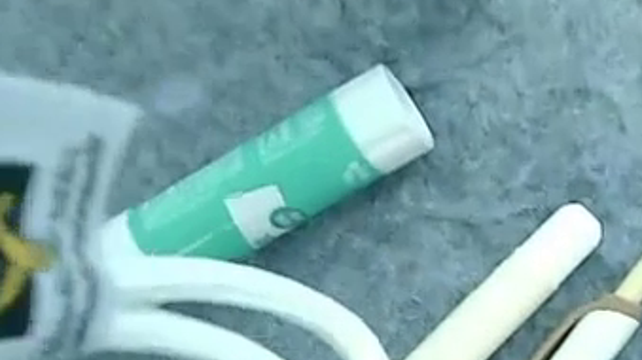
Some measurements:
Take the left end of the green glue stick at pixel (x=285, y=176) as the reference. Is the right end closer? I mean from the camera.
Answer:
yep
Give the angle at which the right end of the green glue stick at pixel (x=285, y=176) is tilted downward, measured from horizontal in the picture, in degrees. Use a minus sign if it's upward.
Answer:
-30
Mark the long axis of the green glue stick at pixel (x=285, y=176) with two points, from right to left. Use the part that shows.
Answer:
(x=413, y=101) and (x=145, y=258)
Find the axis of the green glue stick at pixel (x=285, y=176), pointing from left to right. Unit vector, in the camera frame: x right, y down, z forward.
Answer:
[0.82, -0.52, -0.22]
